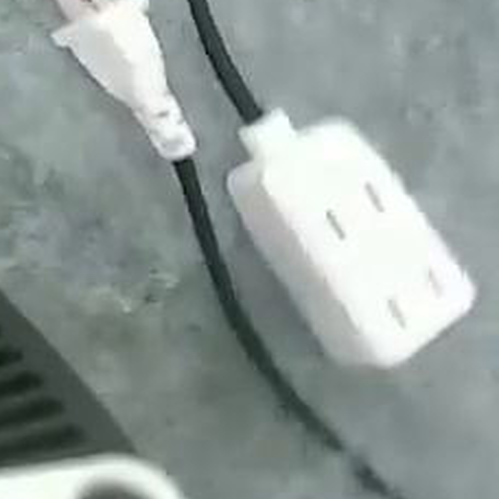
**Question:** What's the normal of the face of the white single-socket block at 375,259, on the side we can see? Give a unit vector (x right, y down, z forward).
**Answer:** [0.38, 0.04, -0.92]

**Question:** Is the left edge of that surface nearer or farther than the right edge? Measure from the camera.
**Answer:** nearer

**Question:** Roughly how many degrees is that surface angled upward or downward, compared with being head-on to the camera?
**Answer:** 2 deg down

